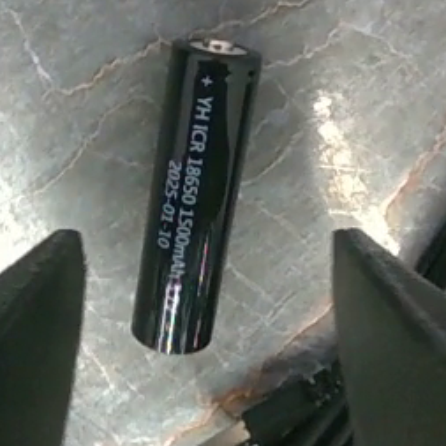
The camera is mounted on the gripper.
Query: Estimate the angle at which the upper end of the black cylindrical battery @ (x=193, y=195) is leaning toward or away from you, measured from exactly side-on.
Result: Toward by 24°.
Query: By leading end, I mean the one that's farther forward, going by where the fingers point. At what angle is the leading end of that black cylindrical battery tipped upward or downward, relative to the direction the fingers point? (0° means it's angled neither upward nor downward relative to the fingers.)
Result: Up by 60°.
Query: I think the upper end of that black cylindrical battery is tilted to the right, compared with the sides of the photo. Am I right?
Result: Yes.
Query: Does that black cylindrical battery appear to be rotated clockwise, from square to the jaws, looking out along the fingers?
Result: Yes.
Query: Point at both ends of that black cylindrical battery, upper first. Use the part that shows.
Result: (x=221, y=40) and (x=164, y=353)
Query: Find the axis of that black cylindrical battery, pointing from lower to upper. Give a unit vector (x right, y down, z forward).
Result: [0.18, -0.89, -0.42]
